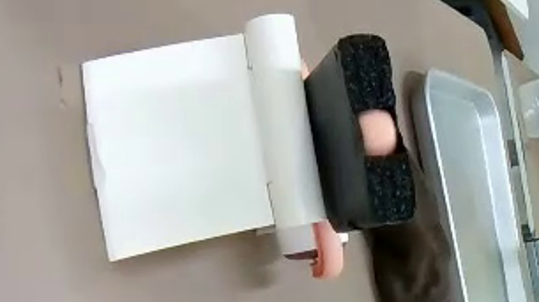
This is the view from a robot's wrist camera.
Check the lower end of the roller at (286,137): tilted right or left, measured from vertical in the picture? right
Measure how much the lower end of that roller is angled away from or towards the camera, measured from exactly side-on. towards the camera by 9°
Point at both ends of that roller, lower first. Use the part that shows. (311,258) and (265,15)
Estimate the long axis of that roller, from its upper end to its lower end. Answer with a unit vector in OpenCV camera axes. [0.20, 0.97, -0.13]
